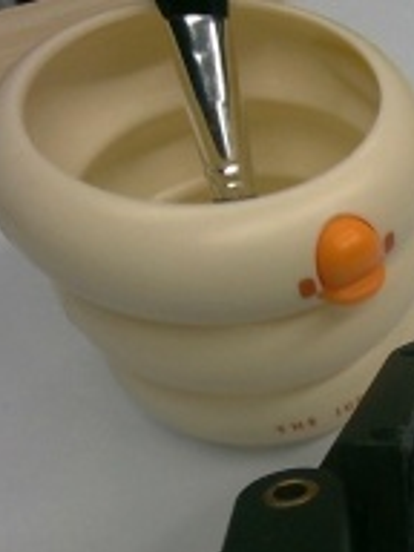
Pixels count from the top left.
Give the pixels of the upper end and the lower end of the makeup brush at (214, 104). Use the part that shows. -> (193, 0) and (233, 198)
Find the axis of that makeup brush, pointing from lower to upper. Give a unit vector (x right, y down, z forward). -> x=-0.17, y=-0.98, z=-0.09
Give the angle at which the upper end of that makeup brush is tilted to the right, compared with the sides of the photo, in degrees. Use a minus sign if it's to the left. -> -11
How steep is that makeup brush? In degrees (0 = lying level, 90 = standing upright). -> 46 degrees
